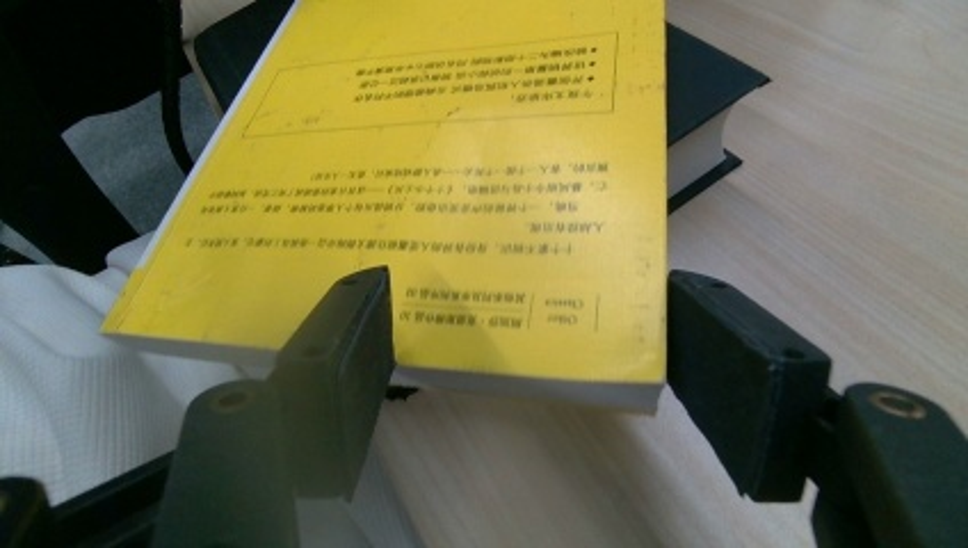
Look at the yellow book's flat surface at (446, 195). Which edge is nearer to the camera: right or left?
Right
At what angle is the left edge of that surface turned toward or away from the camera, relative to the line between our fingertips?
14° away
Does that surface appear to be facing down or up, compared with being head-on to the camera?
Up
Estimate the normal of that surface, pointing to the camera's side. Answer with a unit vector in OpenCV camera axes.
x=-0.23, y=-0.47, z=-0.85
